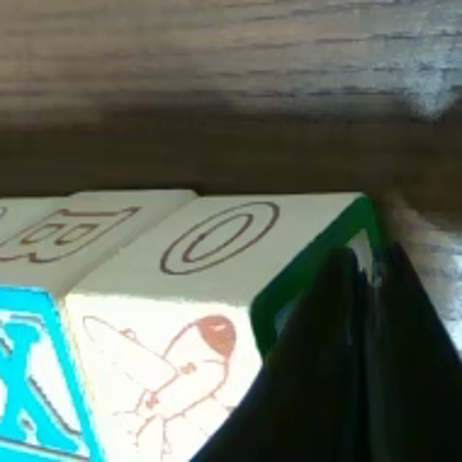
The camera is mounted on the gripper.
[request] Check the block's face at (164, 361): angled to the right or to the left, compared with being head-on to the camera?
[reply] To the left
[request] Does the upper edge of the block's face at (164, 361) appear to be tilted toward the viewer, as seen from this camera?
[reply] Yes
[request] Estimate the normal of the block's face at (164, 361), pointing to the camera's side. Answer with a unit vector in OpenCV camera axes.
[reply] x=-0.56, y=0.42, z=-0.72
